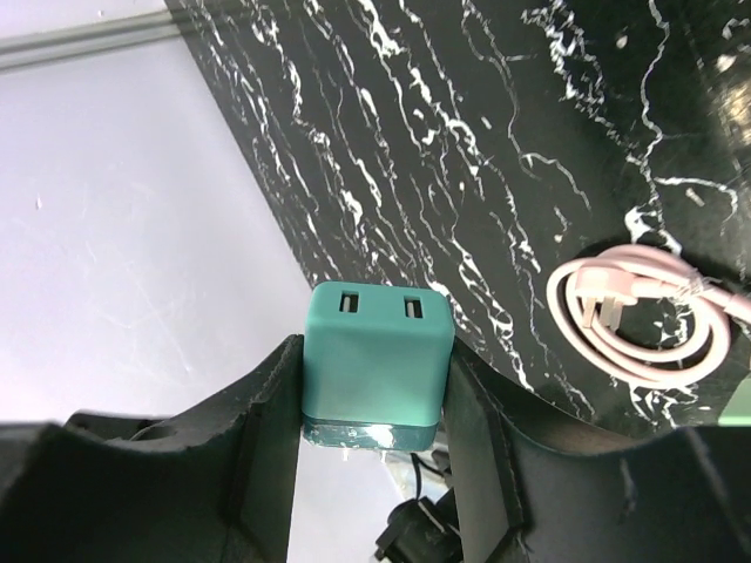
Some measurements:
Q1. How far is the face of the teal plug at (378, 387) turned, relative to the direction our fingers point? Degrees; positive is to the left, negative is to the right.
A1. -1

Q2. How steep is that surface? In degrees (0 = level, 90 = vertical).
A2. 54°

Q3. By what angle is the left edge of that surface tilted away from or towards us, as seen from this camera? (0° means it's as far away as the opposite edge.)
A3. towards us by 1°

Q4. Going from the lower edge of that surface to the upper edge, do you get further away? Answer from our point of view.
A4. no

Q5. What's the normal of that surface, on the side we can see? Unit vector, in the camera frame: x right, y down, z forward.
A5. x=0.01, y=0.36, z=-0.93

